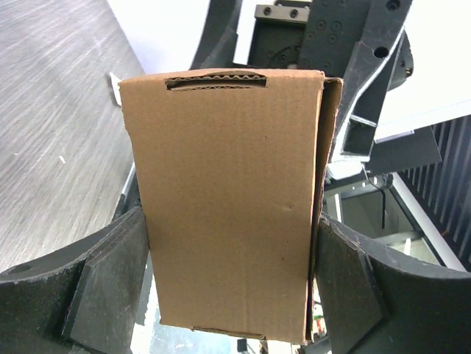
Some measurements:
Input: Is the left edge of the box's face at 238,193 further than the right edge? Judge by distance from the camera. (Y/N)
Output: Y
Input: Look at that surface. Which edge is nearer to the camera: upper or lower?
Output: the upper edge
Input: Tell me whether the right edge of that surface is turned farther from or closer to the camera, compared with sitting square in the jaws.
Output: closer to the camera
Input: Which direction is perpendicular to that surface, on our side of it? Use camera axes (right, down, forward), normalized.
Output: x=-0.14, y=0.34, z=-0.93
